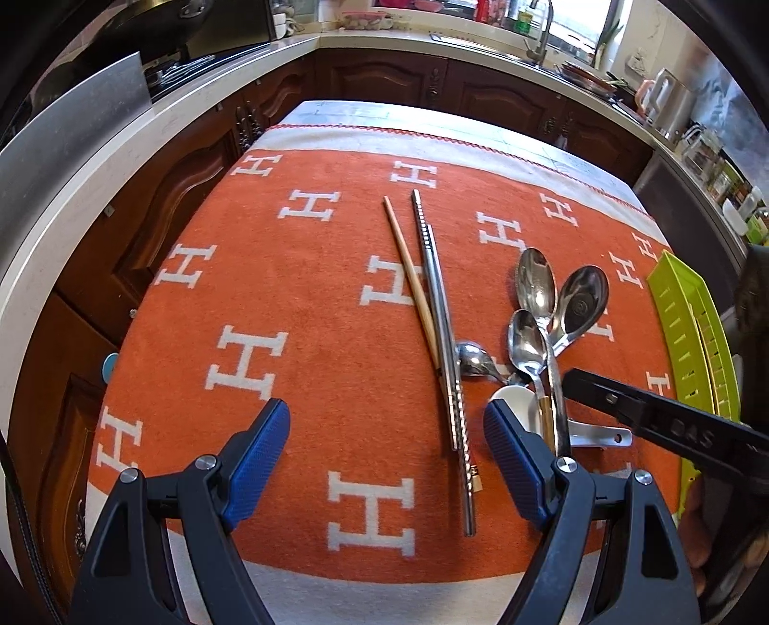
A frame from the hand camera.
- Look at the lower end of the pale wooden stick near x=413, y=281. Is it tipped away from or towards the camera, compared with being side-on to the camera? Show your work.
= Ends: lower x=440, y=367; upper x=384, y=196
Axis, upper to lower (right, down, forward): x=0.20, y=0.84, z=-0.51
Result: Towards.
